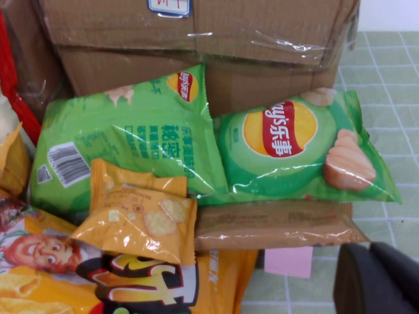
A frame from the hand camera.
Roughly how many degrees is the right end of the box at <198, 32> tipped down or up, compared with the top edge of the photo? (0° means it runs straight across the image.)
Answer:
down by 3°
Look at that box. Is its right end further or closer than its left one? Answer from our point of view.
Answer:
closer
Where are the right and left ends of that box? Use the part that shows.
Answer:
<353, 39> and <40, 23>
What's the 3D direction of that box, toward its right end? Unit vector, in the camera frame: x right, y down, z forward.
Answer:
[0.98, 0.11, -0.16]
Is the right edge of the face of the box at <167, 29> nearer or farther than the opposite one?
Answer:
nearer
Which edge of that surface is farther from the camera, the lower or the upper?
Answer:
lower
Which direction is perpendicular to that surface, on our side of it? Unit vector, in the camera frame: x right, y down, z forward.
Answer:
[-0.20, 0.75, -0.64]
